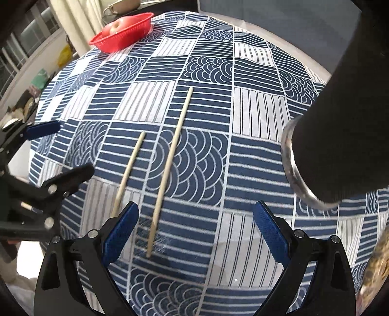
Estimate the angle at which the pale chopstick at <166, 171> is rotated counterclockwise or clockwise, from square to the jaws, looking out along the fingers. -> 14 degrees clockwise
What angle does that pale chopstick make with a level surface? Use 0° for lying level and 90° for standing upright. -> 0 degrees
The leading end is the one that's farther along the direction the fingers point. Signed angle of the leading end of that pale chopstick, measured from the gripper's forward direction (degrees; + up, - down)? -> 57
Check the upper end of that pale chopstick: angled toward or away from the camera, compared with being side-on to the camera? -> away
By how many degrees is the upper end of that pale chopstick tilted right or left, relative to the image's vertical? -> 15 degrees right
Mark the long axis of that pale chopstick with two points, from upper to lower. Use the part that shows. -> <191, 86> and <147, 257>
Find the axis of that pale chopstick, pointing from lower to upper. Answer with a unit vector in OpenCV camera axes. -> (0.20, -0.92, 0.33)
